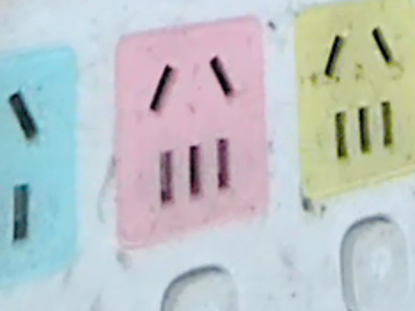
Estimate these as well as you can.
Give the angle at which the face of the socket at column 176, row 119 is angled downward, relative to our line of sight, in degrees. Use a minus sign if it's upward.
7
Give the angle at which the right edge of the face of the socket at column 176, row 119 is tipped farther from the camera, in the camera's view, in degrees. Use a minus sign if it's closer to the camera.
31
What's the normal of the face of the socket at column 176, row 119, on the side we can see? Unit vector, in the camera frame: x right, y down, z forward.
[0.54, 0.12, -0.84]
